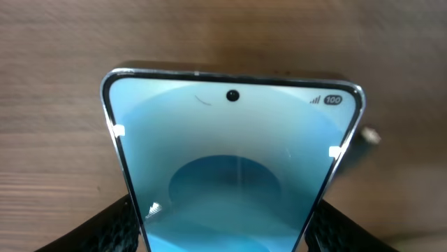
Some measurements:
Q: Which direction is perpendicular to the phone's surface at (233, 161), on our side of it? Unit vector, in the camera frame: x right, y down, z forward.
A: (-0.01, 0.50, -0.87)
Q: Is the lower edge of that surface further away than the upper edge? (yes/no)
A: Yes.
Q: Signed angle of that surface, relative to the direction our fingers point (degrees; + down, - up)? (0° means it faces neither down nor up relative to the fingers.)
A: 4
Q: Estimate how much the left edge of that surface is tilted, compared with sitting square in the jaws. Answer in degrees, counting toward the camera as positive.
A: -1
